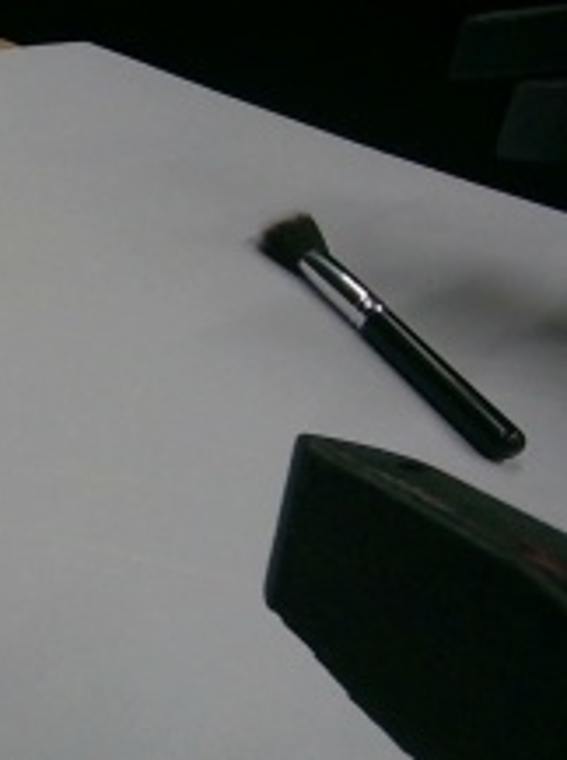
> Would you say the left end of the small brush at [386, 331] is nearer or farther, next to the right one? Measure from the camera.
farther
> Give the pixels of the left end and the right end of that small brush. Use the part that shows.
[276, 222] and [511, 453]
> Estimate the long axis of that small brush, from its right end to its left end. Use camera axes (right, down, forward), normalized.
x=-0.45, y=-0.65, z=0.61
